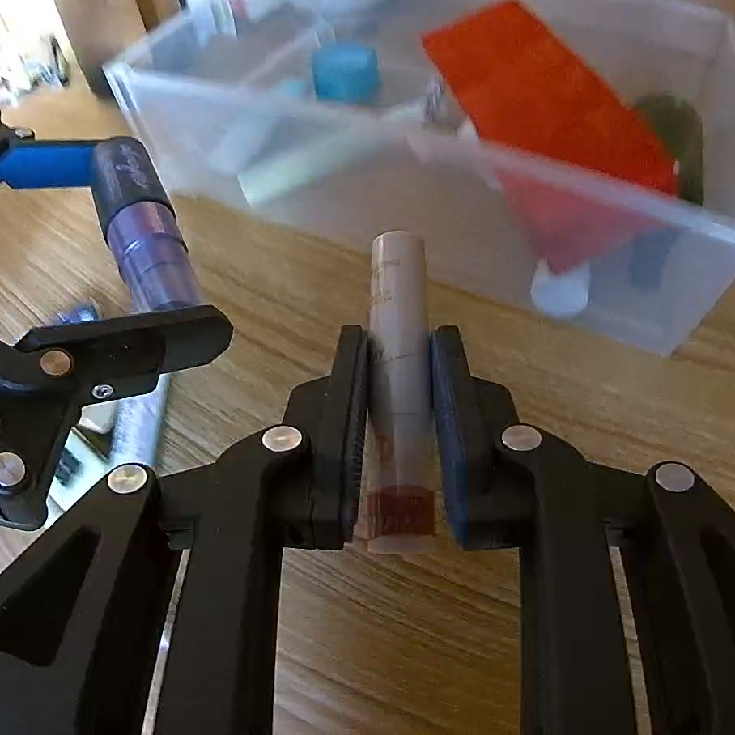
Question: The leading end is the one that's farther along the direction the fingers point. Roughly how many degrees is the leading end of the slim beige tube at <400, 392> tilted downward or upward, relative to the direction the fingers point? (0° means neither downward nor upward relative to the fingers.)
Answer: upward by 31°

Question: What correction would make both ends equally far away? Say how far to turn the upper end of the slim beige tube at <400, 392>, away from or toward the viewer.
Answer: turn it toward the viewer by 27°

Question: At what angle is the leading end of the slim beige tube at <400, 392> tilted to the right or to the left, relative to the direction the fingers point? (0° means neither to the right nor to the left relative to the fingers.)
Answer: to the right by 1°

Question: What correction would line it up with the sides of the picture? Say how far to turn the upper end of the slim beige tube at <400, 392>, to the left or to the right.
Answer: 0°

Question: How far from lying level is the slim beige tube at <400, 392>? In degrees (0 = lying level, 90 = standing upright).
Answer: 2°

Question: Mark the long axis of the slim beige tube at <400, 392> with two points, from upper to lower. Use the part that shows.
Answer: <401, 231> and <398, 551>

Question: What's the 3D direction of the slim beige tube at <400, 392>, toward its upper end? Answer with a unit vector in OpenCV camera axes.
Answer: x=0.04, y=-0.89, z=0.46

